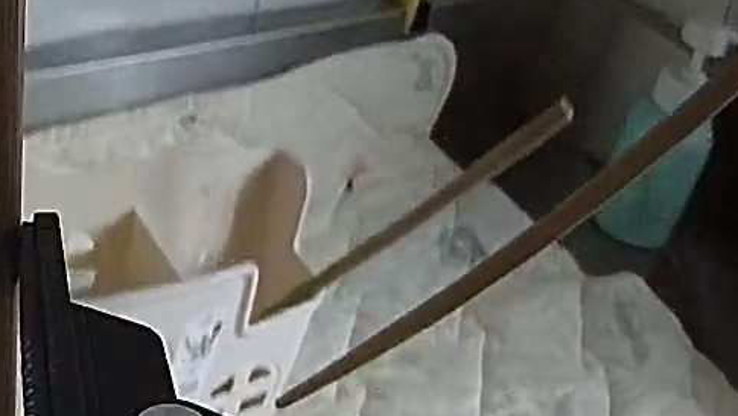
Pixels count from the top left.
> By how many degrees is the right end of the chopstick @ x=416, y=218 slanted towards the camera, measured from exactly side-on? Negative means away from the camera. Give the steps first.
Ends: right x=571, y=103; left x=253, y=323
Axis, left to right (right, down, forward): [0.75, -0.51, -0.42]
Result: 24
